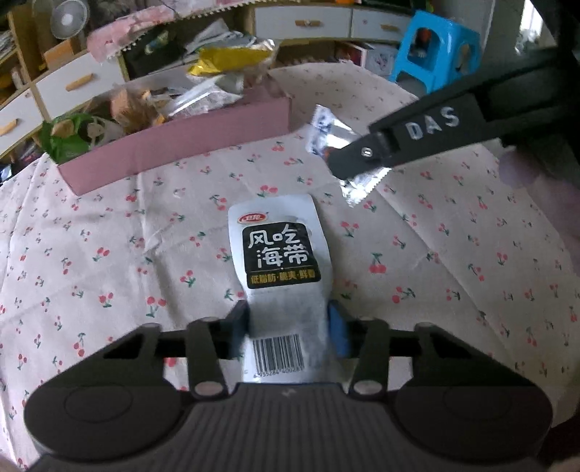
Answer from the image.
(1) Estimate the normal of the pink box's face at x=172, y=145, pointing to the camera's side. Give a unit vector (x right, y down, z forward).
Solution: (0.37, 0.76, -0.54)
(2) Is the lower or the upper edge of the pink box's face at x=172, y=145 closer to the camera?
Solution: upper
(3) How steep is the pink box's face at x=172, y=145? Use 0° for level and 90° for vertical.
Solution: 89°
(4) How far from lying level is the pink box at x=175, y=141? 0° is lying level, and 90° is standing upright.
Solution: 0°
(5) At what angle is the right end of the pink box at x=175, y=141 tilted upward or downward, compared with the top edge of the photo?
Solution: 18° up
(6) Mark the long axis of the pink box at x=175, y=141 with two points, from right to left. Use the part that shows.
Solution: x=293, y=112 and x=64, y=186
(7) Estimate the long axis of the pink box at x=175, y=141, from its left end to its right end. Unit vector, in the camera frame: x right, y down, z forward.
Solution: (0.93, -0.29, 0.23)
